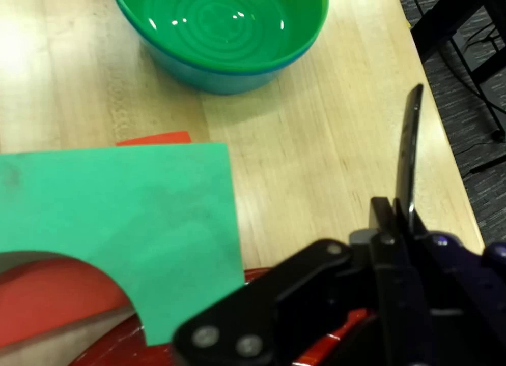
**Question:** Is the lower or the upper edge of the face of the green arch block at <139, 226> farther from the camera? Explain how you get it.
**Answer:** Normal (right, down, forward): [0.15, -0.24, -0.96]
Result: upper

